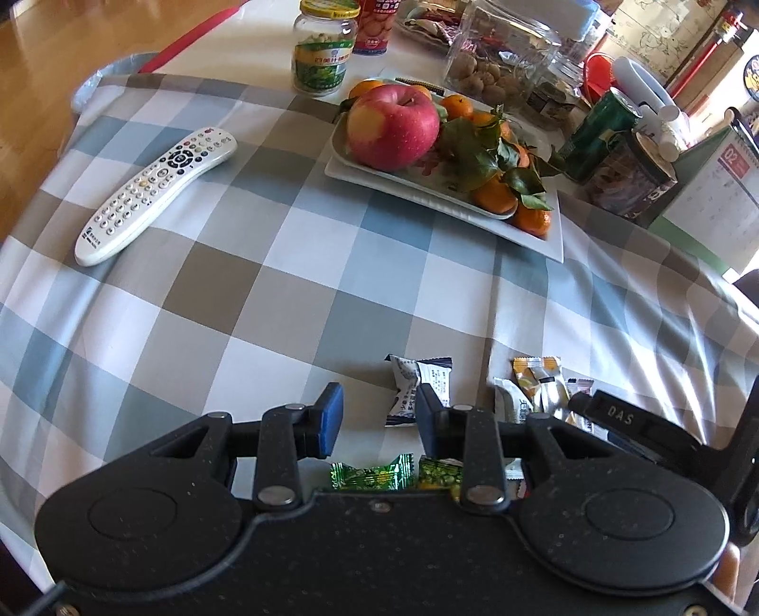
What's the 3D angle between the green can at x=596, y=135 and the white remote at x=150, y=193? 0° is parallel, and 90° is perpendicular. 88°
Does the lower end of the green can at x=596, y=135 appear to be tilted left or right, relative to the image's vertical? left
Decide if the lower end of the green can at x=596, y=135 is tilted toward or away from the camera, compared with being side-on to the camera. away from the camera
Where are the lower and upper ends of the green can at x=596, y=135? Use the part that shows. x=566, y=175 and x=626, y=95
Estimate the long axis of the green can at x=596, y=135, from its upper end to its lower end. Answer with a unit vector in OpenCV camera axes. x=-0.22, y=0.45, z=0.86
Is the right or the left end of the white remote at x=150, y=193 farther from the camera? the right end
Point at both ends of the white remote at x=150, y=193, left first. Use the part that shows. x=79, y=265 and x=229, y=130
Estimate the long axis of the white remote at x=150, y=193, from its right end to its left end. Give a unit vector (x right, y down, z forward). x=-0.49, y=0.74, z=-0.46
